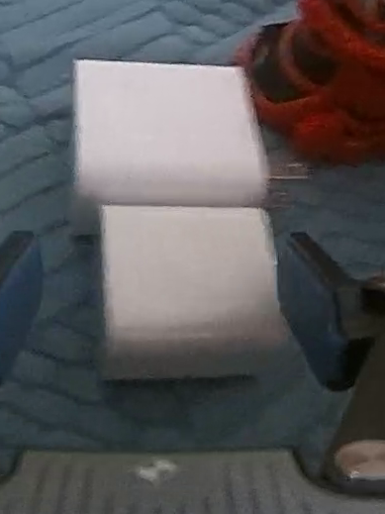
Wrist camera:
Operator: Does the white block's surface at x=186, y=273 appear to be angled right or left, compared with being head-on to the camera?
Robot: Right.
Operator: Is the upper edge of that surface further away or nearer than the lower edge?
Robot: Further away.
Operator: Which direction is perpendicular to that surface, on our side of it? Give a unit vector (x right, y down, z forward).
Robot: [0.15, -0.52, -0.84]
